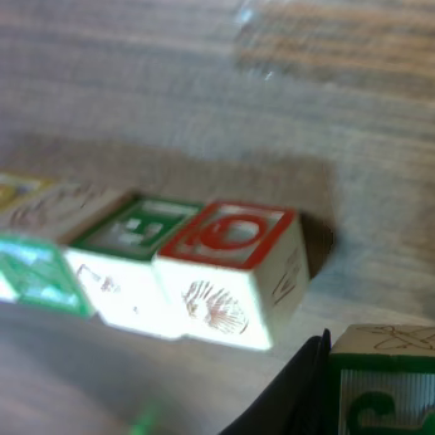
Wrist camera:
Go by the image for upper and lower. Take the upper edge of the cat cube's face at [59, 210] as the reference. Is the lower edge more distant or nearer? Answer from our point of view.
Nearer

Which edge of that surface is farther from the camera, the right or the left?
The left edge

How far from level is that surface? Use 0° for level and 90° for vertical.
88°

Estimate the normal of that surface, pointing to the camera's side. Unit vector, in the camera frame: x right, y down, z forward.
[-0.21, -0.80, -0.56]

